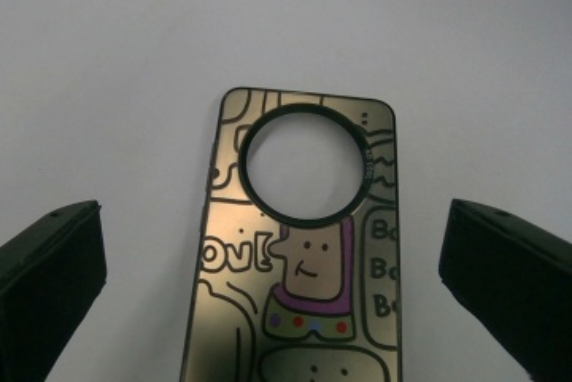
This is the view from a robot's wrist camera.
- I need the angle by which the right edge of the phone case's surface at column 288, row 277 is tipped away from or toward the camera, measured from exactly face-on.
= Away by 8°.
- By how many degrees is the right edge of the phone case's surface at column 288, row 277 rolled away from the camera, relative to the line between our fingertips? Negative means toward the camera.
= -1
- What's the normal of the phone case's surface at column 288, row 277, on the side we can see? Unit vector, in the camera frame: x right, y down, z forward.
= x=0.13, y=-0.29, z=-0.95
